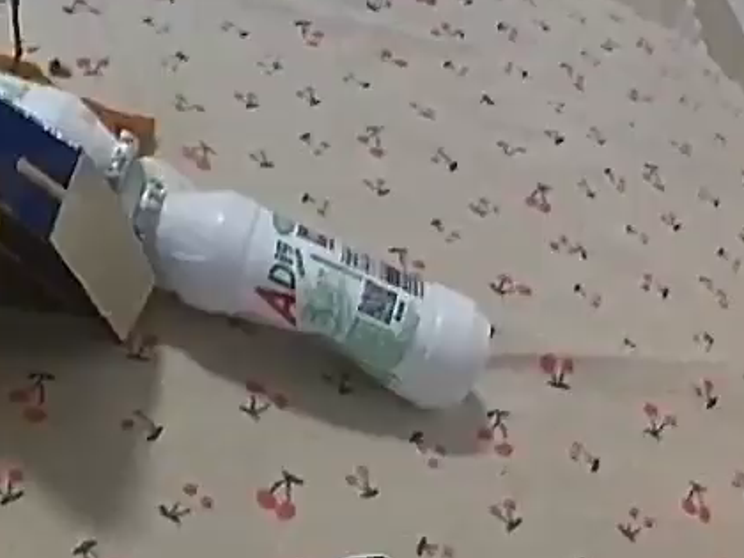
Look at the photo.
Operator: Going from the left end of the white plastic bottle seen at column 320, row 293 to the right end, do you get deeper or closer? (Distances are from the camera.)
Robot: deeper
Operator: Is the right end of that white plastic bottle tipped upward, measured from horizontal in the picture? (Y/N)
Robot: N
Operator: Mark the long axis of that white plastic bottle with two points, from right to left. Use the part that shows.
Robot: column 484, row 367 and column 153, row 221
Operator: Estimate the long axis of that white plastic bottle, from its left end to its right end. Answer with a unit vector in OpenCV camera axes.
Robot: (0.89, 0.38, 0.24)
